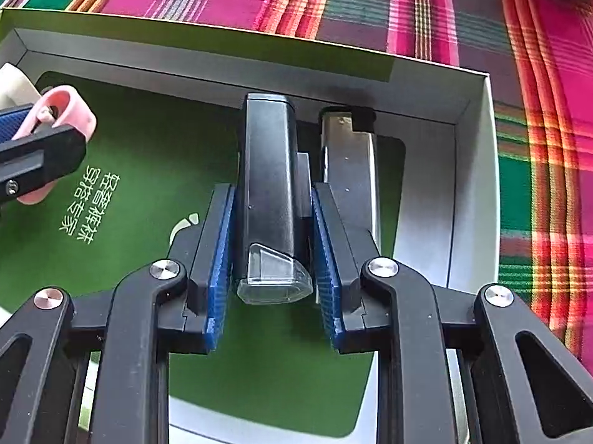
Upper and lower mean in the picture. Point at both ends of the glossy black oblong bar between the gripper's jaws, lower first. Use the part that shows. <279, 305> and <268, 92>
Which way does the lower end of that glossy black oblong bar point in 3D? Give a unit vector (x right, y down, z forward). x=0.08, y=0.93, z=-0.37
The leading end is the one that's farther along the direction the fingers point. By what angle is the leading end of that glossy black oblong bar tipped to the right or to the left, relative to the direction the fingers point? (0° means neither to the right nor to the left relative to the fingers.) 3 deg to the left
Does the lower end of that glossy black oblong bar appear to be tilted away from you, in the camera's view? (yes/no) No
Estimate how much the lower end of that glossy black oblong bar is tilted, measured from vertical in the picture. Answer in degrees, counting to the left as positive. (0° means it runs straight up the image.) -3
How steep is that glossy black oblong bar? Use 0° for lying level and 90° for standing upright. 4 deg
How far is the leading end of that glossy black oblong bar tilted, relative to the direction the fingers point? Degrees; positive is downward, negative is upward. -35
